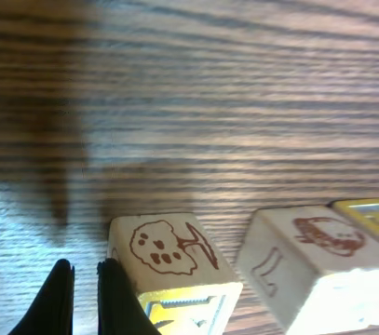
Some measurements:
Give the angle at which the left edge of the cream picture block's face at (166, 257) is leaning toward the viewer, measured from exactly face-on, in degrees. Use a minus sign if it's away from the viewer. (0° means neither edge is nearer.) 18
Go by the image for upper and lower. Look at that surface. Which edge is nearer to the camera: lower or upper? lower
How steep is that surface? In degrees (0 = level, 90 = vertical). 81°
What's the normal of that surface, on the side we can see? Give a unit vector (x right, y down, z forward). (0.26, -0.79, -0.55)
